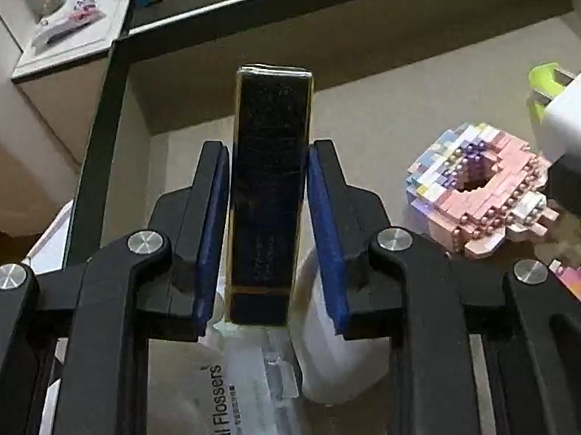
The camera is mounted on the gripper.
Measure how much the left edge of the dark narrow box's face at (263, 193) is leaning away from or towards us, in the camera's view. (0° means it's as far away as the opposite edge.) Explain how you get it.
Normal (right, down, forward): (0.10, 0.40, -0.91)
Result: 3 deg towards.
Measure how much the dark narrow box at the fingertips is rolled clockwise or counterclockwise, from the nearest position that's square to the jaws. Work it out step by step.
Ends: upper (275, 66); lower (258, 325)
Axis, lower to upper (right, down, forward): (0.07, -0.92, -0.39)
Fingers: (-0.07, -0.62, 0.78)
Result: 3 deg CW.
